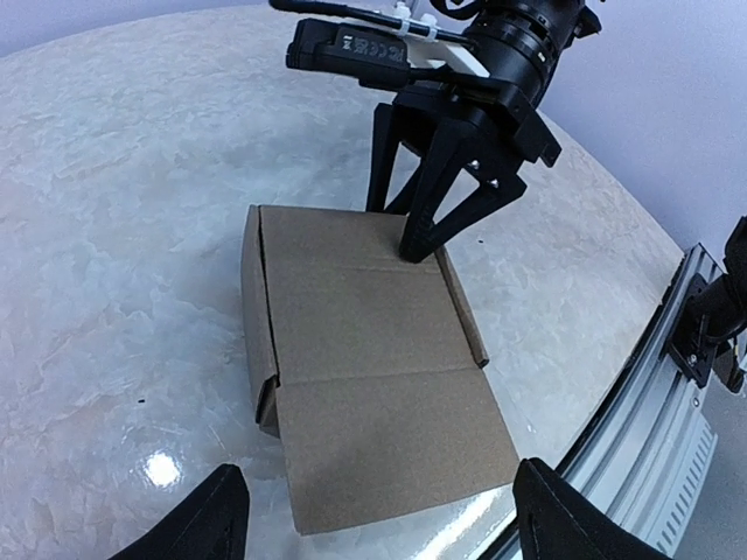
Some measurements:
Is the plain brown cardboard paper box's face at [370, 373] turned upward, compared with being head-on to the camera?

yes

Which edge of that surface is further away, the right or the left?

right

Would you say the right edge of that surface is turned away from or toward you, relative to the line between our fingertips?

away

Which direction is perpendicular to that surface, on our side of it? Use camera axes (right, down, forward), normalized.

(0.32, -0.56, -0.77)

